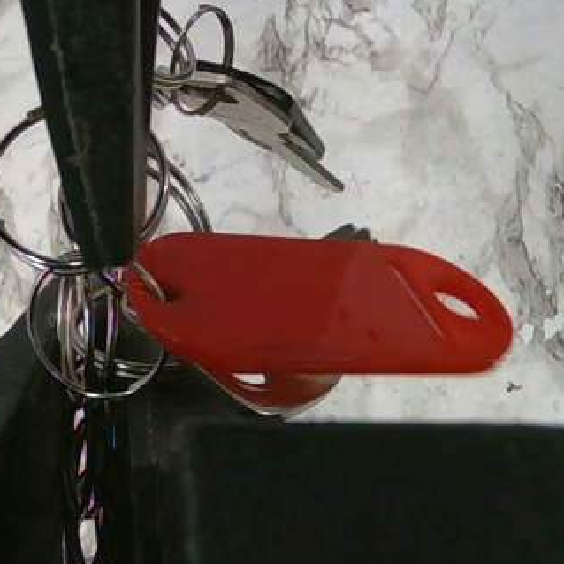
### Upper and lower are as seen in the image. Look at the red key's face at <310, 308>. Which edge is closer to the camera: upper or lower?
The lower edge

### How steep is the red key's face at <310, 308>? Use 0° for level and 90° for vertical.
39°

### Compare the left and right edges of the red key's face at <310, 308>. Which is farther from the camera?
The right edge

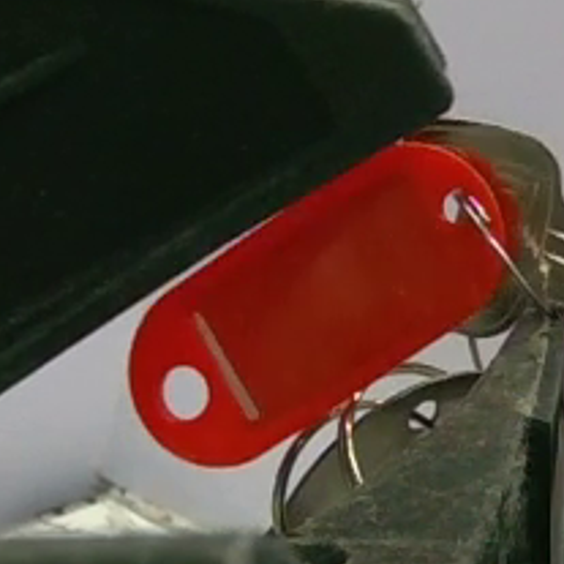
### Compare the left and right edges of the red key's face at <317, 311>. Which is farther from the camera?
The left edge

